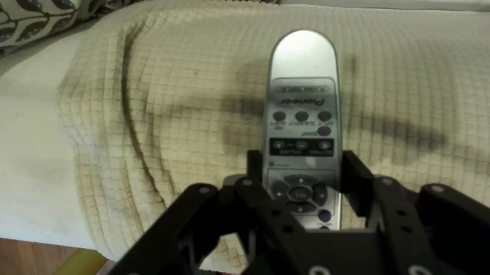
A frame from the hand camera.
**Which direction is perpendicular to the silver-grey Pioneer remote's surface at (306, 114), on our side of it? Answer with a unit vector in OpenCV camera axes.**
[-0.10, 0.07, -0.99]

